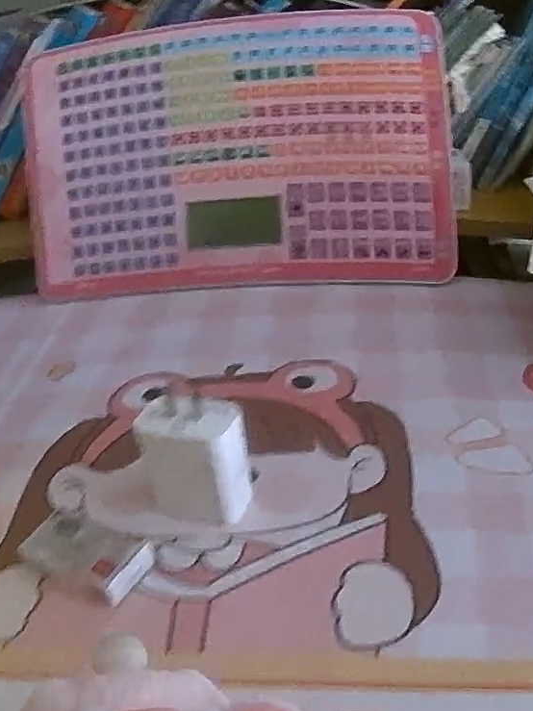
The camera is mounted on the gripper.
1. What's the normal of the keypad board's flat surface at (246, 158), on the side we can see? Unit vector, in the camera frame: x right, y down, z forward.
x=-0.15, y=0.11, z=-0.98
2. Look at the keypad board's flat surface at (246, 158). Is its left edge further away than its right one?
yep
